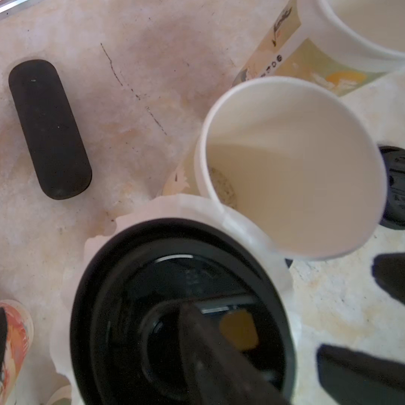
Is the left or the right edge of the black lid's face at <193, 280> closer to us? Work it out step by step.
Normal (right, down, forward): x=0.39, y=-0.22, z=-0.89
Result: The left edge

